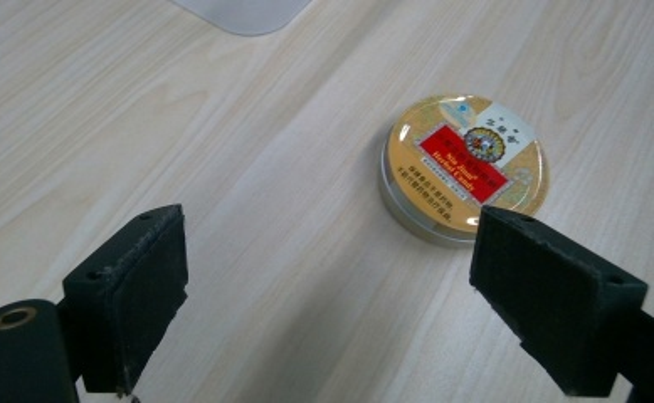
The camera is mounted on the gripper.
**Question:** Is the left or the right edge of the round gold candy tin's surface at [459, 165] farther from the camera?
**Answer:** Right.

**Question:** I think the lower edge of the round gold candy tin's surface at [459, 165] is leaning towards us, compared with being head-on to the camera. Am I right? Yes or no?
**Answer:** Yes.

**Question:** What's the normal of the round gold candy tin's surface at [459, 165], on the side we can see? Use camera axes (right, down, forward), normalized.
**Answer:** (0.09, -0.39, -0.92)

